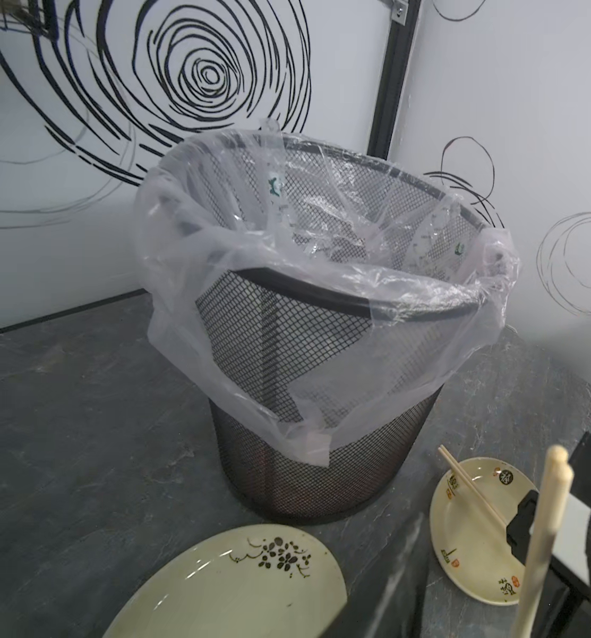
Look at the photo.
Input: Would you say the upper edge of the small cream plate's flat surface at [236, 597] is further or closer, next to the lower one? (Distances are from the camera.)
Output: Further.
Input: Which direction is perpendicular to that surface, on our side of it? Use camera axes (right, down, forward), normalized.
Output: (0.11, -0.75, -0.65)
